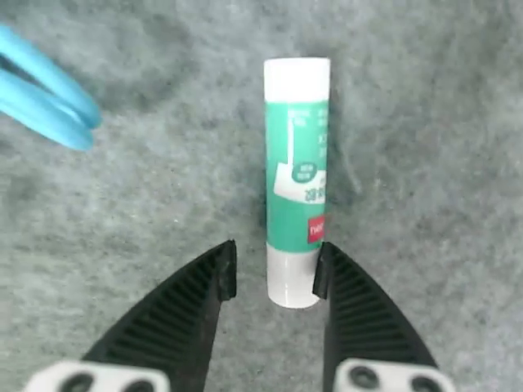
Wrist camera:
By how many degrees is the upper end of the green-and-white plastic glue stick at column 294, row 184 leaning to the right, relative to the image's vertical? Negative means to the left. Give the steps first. Ends: upper column 297, row 58; lower column 291, row 308
Result: 2
